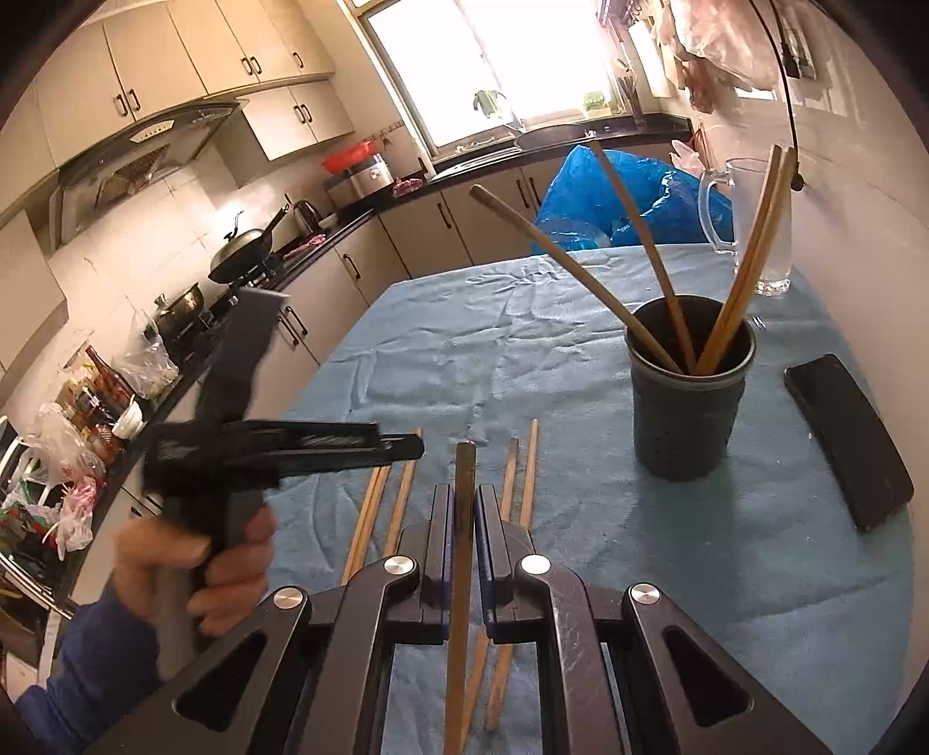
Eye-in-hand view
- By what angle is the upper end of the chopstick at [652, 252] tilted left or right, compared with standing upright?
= 21 degrees left
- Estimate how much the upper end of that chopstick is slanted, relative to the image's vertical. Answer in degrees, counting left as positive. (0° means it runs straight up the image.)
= 24
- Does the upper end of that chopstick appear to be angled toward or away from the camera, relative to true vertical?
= Away
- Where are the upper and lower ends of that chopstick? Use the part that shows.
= [591, 141] and [694, 372]
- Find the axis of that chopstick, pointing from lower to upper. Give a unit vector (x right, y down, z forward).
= (-0.38, -0.93, -0.03)
